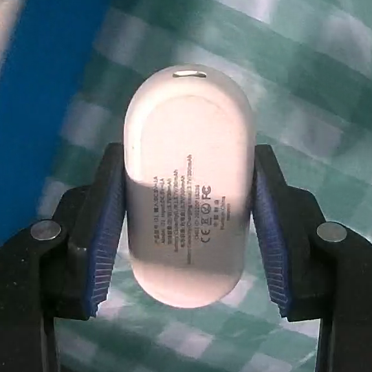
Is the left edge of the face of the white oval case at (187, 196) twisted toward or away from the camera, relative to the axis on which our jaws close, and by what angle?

1 degree toward

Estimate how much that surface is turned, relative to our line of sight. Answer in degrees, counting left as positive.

-1

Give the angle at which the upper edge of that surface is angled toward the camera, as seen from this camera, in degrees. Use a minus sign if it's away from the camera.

25

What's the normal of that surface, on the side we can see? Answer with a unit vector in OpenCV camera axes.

(0.01, 0.40, -0.92)

